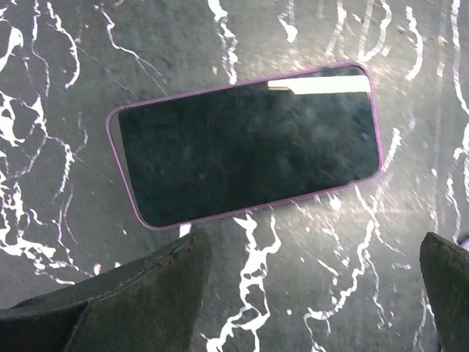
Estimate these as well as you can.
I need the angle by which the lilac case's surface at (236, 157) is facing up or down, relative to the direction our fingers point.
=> 36 degrees up.
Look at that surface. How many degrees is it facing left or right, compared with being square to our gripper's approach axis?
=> 10 degrees right.
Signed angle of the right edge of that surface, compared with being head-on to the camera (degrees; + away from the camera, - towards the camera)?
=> -5
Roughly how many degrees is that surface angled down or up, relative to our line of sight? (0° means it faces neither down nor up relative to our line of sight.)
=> 8 degrees down.
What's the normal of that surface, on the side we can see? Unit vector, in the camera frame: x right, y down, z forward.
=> x=-0.09, y=0.18, z=-0.98
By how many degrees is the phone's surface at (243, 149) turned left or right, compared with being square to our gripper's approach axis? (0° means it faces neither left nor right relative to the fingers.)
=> 10 degrees right.
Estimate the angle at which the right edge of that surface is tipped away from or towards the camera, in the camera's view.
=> 4 degrees towards.
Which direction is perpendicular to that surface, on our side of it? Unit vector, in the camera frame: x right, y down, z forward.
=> x=-0.09, y=0.17, z=-0.98
